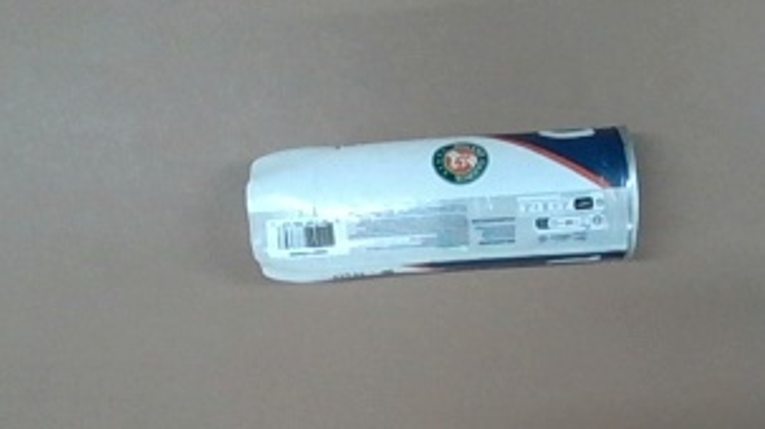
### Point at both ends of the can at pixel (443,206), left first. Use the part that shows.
(249,222) and (637,190)

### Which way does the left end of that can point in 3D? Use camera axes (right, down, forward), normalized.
[-0.99, 0.09, 0.09]

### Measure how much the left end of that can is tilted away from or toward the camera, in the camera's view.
2 degrees away.

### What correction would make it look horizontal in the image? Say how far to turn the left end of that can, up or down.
Turn it 5 degrees up.

